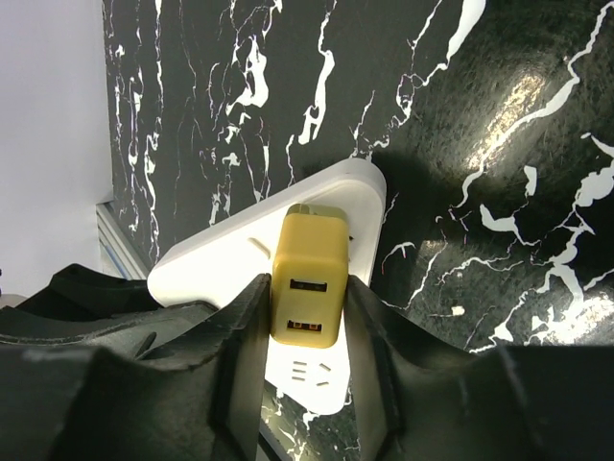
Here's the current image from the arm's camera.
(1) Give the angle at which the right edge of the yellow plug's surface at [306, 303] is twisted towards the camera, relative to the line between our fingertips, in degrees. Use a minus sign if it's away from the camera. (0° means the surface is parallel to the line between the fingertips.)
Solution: 4
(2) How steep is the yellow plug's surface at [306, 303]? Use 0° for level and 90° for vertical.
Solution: 41 degrees
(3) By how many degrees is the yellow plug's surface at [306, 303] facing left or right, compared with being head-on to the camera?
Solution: 6 degrees left
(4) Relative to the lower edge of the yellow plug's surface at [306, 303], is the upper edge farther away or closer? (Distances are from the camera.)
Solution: closer
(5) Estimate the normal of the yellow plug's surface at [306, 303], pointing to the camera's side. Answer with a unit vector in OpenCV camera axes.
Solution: (-0.08, 0.37, -0.93)
